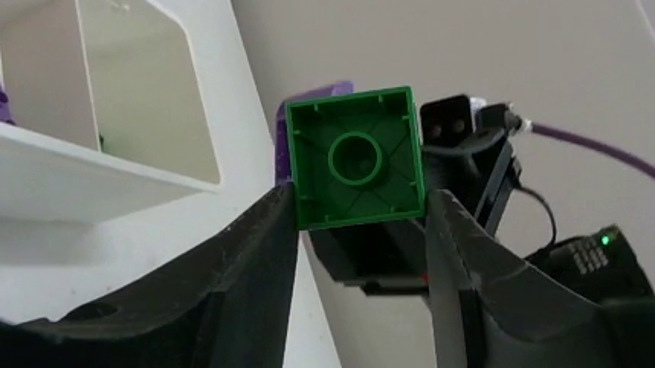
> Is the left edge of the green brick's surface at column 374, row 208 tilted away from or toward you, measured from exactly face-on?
away
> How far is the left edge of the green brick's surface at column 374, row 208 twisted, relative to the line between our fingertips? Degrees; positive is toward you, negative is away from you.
-8
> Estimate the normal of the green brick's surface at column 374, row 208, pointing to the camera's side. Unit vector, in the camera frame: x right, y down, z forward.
[-0.25, 0.00, -0.97]
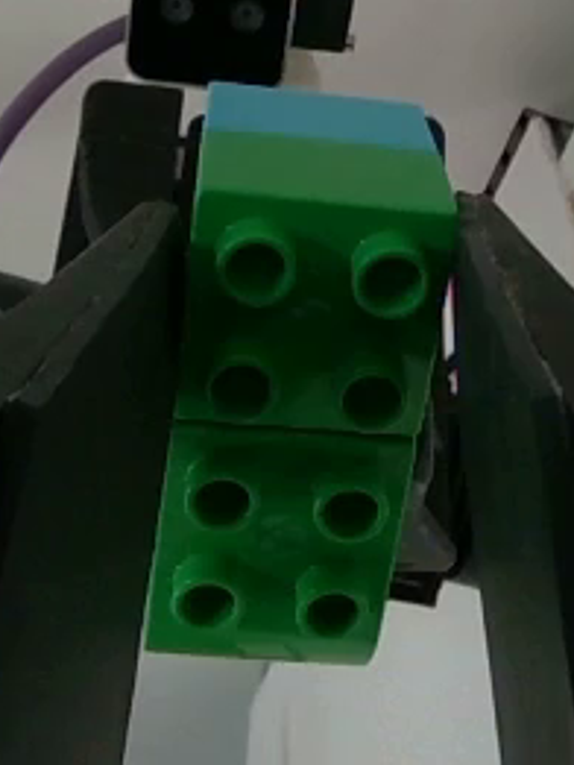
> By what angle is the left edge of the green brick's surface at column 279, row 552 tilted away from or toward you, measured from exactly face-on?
0°
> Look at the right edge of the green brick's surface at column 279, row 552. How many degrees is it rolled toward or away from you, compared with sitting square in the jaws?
away by 4°
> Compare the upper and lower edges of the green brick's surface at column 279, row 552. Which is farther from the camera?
lower
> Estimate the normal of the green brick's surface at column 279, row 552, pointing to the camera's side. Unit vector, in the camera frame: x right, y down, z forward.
[0.01, 0.53, -0.85]
